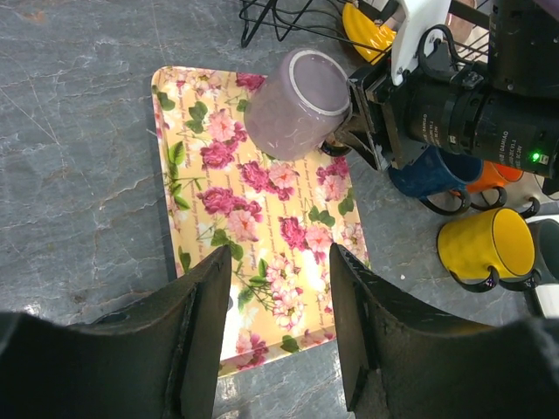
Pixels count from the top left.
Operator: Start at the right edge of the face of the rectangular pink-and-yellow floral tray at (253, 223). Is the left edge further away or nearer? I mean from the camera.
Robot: Nearer.
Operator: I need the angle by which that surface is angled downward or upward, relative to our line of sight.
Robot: Upward by 12°.
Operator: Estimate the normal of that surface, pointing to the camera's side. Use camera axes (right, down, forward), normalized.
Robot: [0.45, -0.23, -0.86]
